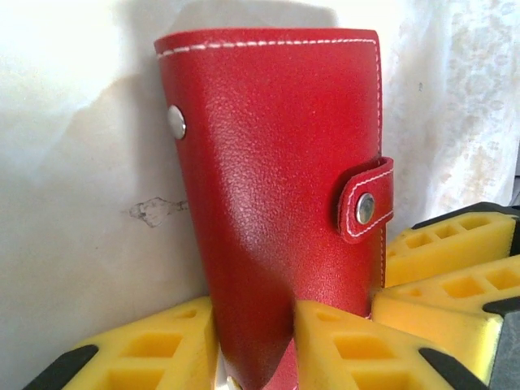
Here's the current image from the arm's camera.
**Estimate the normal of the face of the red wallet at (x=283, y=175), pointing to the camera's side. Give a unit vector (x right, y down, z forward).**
[0.64, 0.16, -0.75]

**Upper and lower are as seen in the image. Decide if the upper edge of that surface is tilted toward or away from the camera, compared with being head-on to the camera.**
Toward the camera

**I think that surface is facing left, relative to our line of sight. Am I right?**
Nope

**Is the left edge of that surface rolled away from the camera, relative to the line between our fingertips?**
Nope

